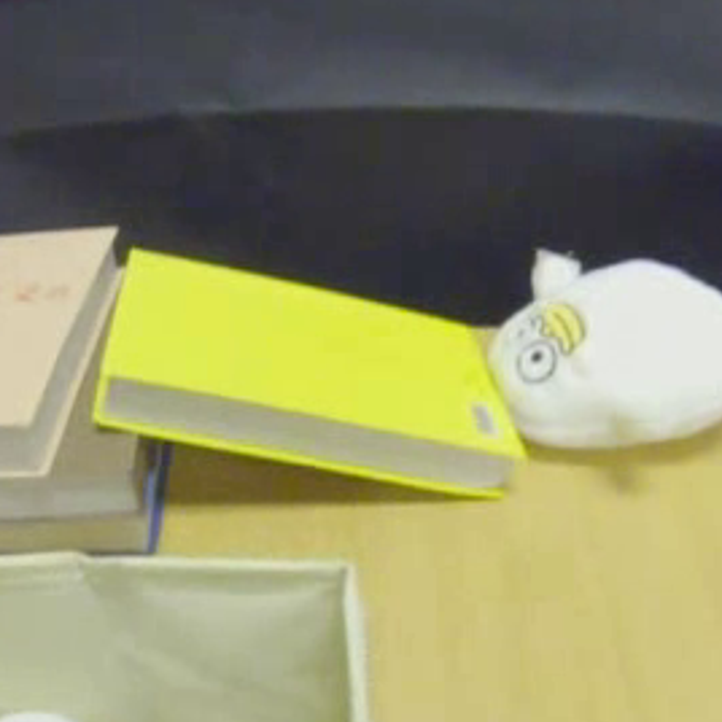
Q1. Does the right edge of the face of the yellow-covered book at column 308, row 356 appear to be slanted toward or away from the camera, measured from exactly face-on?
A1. Away

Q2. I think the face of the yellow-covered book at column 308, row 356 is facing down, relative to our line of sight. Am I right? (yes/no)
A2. No

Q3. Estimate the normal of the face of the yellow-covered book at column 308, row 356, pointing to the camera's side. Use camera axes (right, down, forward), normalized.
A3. [0.37, -0.76, -0.53]

